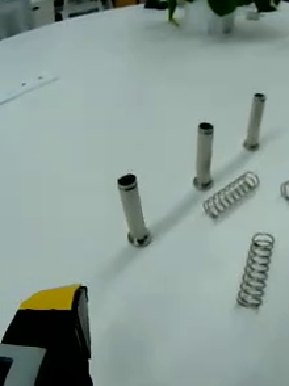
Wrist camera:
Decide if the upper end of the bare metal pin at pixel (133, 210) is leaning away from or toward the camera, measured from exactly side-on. Toward
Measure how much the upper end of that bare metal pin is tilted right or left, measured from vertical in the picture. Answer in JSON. {"direction": "left", "degrees": 13}
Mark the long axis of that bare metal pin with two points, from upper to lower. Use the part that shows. (125, 174) and (141, 246)
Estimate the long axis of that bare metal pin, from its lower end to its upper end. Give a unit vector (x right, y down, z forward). [-0.11, -0.69, -0.71]
